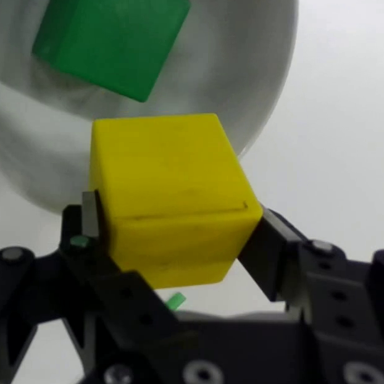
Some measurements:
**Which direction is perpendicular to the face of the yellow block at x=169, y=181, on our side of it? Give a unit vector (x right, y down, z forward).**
(0.21, -0.64, -0.74)

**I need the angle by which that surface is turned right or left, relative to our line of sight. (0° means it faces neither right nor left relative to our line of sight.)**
13° right

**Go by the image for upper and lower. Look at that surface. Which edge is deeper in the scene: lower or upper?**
the upper edge

